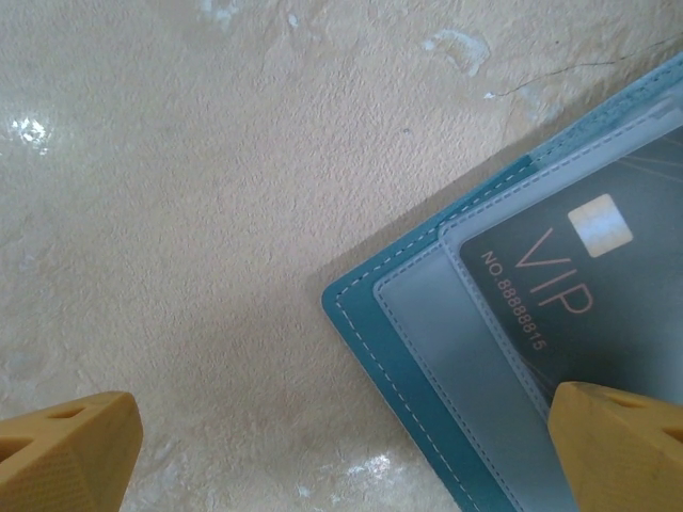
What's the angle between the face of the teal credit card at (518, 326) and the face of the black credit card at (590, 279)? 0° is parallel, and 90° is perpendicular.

1°

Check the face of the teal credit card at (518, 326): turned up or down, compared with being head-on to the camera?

Down

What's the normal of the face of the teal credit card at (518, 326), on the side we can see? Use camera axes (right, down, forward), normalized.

(-0.25, 0.17, -0.95)

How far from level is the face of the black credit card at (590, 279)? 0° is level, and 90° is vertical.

9°

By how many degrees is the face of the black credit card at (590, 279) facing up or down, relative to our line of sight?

Down by 12°

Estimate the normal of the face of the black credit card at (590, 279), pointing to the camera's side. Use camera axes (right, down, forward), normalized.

(-0.24, 0.16, -0.96)

